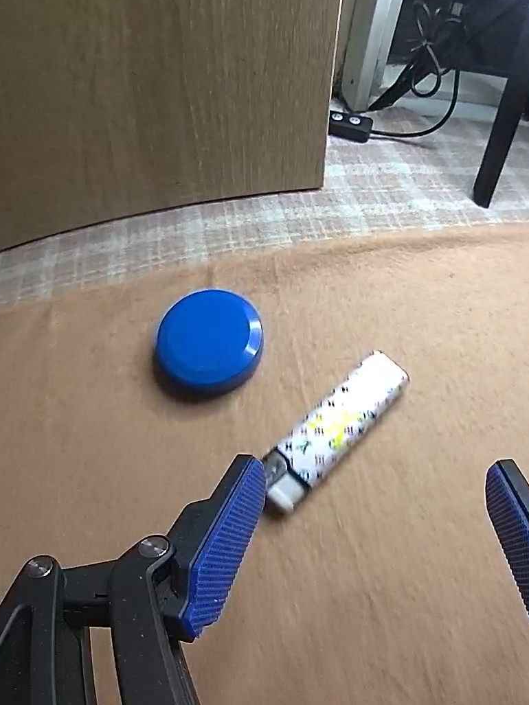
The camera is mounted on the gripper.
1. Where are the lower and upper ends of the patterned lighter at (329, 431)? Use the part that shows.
(265, 500) and (392, 361)
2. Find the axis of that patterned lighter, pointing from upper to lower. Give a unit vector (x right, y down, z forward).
(-0.71, 0.64, -0.31)
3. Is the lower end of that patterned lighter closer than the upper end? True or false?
True
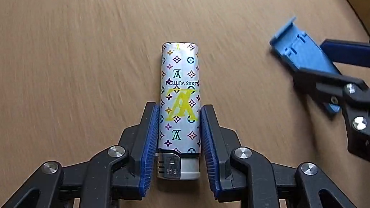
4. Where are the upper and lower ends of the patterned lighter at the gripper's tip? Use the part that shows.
(180, 42) and (178, 179)
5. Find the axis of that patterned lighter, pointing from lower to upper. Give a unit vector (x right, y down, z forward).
(0.00, -0.98, 0.22)
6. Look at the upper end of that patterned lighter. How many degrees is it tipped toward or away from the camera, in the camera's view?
Away from the camera by 12 degrees
